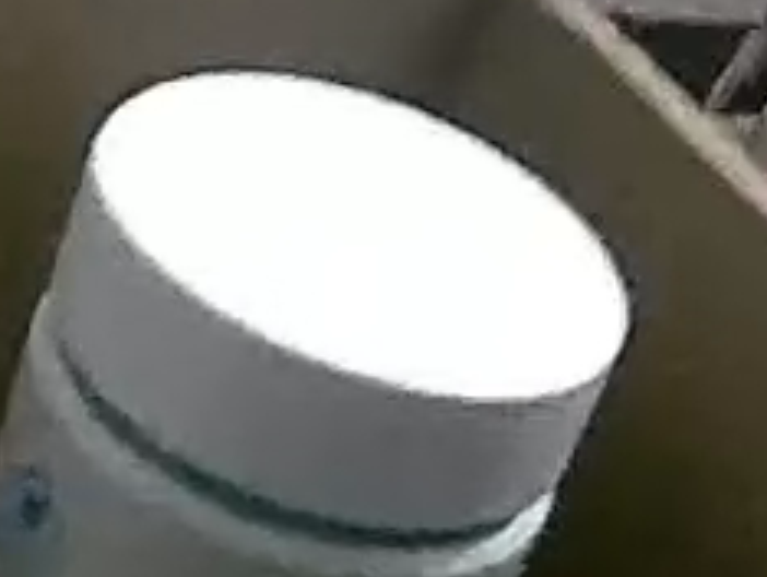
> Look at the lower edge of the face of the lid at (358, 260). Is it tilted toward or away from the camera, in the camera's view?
Toward
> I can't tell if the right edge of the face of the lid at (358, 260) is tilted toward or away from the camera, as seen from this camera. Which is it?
Away
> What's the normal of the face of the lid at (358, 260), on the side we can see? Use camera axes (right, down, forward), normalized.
[0.33, -0.75, -0.58]
